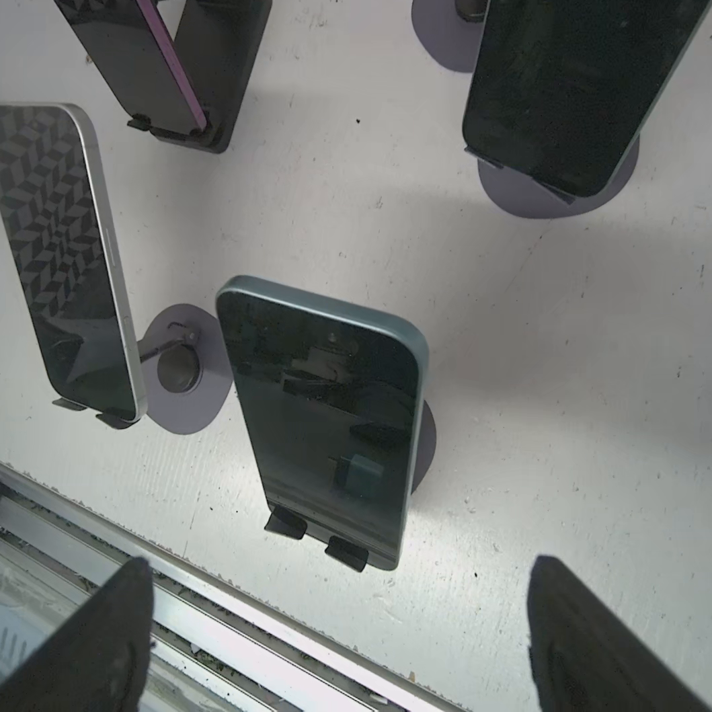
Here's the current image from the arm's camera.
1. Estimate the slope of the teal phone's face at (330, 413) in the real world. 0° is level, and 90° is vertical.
44 degrees
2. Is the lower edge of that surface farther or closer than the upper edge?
farther
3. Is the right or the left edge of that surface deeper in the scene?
left
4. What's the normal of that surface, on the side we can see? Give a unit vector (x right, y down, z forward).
(-0.32, 0.65, -0.69)
